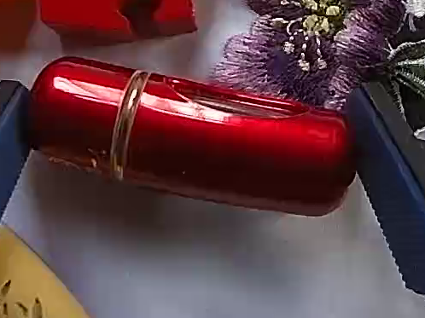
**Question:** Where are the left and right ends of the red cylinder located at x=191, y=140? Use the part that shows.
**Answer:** x=29, y=97 and x=354, y=170

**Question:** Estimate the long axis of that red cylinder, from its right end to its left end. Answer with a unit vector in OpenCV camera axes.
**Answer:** [-0.98, -0.22, -0.01]

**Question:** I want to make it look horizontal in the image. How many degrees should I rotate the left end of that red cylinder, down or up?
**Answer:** Turn it 13° down.

